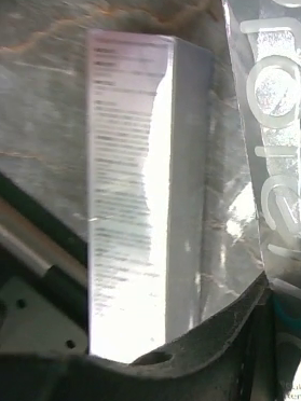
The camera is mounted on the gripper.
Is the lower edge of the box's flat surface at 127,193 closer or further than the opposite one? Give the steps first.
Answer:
Normal (right, down, forward): [-0.53, 0.15, -0.83]
Result: further
